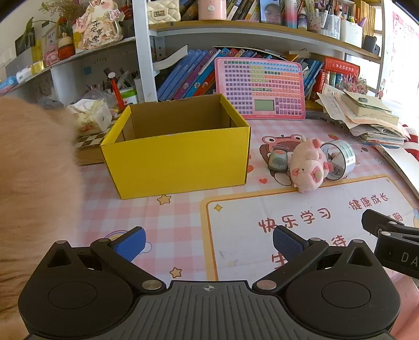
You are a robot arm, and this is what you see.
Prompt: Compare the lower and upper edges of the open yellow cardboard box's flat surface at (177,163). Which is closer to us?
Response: The upper edge.

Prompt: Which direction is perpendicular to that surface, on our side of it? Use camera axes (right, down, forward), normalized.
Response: [0.14, 0.58, -0.80]

